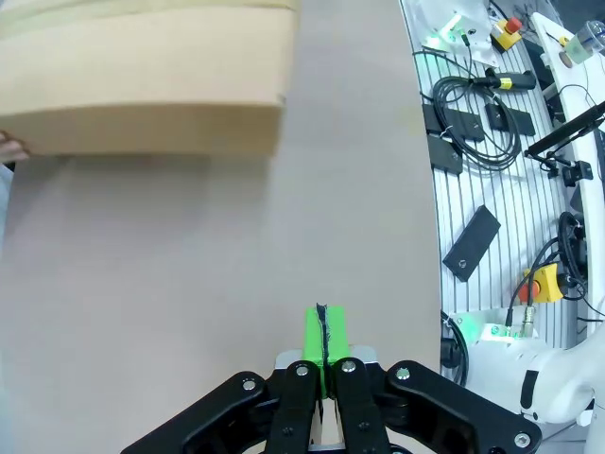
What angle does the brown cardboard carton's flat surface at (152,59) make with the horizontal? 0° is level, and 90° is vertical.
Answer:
6 degrees
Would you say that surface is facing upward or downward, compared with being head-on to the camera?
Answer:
up
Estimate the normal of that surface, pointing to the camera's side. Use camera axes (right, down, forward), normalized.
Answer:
(0.10, -0.12, -0.99)
